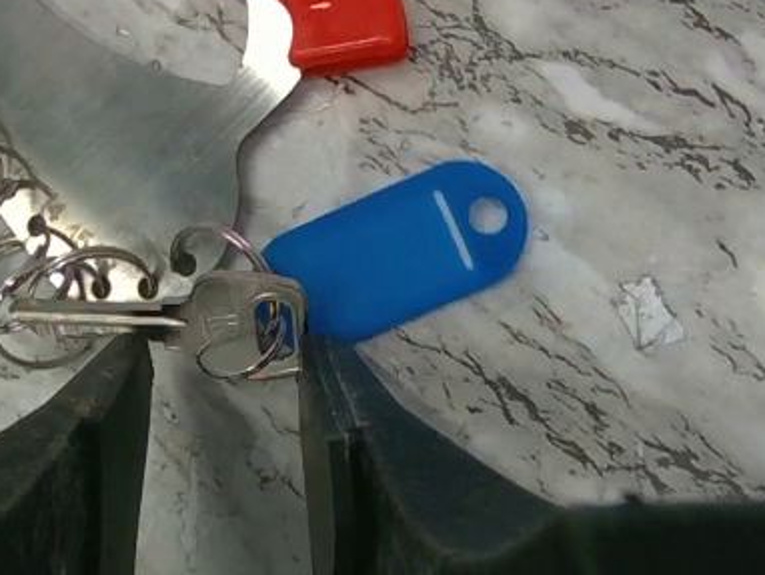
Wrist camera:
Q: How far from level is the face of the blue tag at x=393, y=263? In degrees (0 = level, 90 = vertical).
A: 0 degrees
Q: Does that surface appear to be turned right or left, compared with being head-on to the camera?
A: left
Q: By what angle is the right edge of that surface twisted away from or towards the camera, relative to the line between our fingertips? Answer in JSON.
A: {"direction": "towards", "degrees": 17}
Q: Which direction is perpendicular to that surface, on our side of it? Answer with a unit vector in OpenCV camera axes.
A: x=-0.15, y=-0.02, z=-0.99
